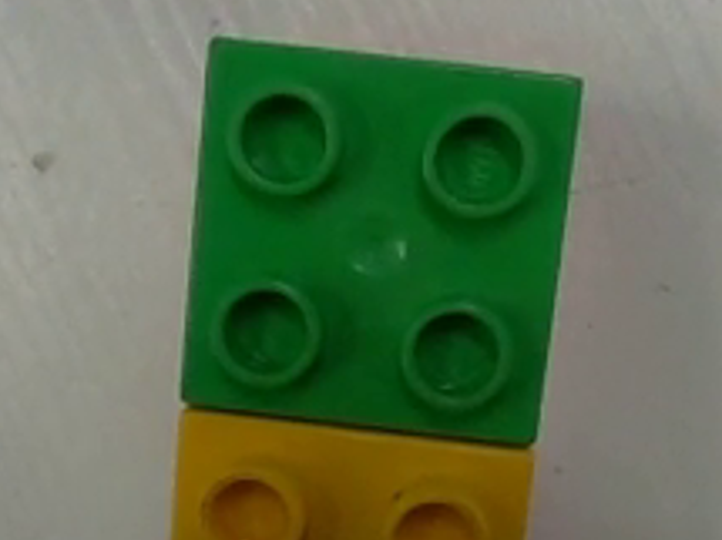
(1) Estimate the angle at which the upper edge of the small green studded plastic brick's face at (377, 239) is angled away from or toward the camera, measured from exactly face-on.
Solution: 2° toward the camera
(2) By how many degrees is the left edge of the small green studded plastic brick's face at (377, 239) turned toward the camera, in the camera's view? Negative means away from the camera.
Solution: 0
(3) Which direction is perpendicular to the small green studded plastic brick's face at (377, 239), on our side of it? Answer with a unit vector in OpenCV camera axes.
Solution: x=-0.01, y=0.06, z=-1.00
